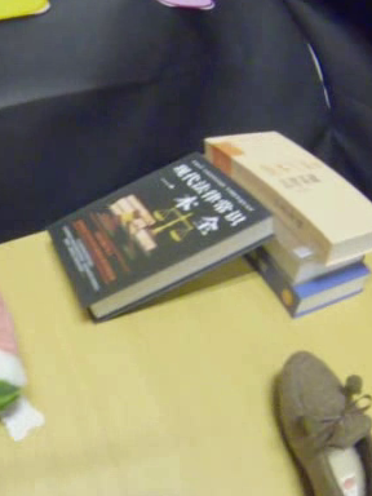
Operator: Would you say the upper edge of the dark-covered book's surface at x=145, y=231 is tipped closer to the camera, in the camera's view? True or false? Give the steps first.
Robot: Normal (right, down, forward): x=-0.17, y=-0.64, z=-0.75
Result: False.
